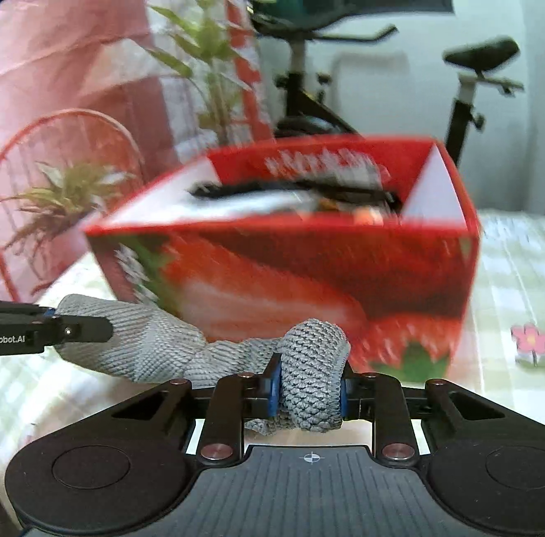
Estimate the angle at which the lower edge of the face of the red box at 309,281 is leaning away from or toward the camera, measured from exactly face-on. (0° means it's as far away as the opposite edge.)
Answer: away by 38 degrees
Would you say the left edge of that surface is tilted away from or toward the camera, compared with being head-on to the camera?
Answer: away
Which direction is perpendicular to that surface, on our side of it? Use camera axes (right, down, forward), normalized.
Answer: [-0.38, 0.55, -0.74]
